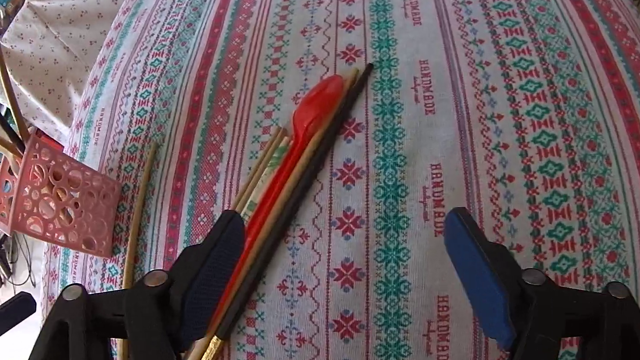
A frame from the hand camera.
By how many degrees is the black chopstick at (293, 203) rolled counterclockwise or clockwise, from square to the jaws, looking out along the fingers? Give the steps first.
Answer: Ends: upper (370, 63); lower (218, 342)
Axis, lower to upper (right, down, forward): [0.47, -0.87, 0.12]
Fingers: [0.07, -0.42, 0.90]
Result: CW by 32 degrees.
